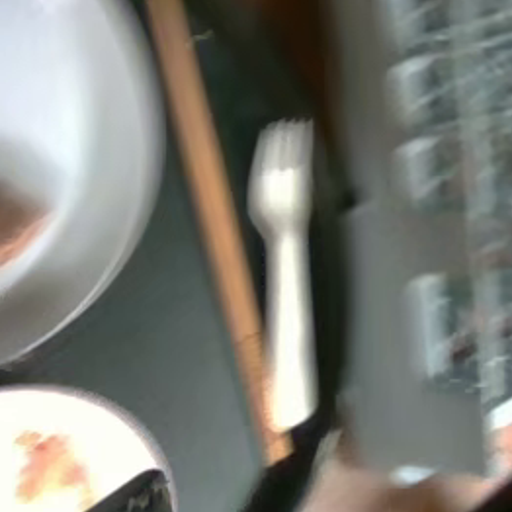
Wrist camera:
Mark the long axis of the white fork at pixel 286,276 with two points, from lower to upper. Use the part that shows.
295,429 and 278,121

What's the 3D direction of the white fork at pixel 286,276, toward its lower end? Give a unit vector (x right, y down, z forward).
x=0.06, y=1.00, z=0.04

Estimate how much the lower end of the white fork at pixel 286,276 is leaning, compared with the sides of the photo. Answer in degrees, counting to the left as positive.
-3

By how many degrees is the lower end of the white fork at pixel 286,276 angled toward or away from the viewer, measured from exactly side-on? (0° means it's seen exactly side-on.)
4° away from the viewer

